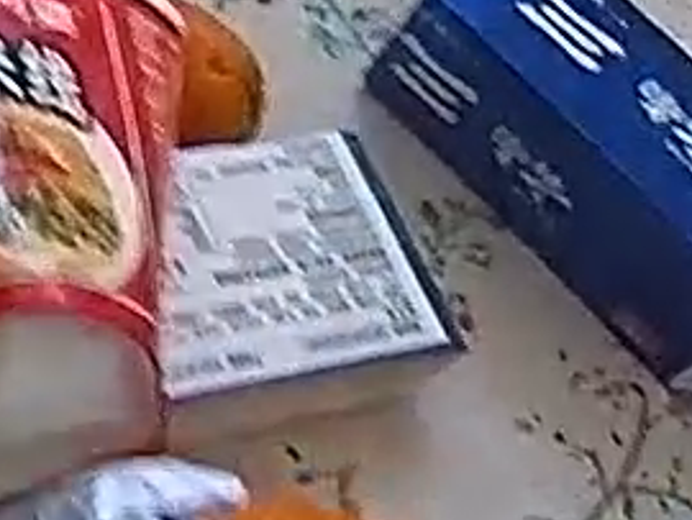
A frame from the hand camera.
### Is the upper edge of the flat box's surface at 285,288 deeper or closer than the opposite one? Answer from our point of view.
Deeper

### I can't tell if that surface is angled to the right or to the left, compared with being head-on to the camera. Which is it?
To the right

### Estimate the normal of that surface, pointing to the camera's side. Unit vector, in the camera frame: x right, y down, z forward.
[0.42, -0.57, -0.71]

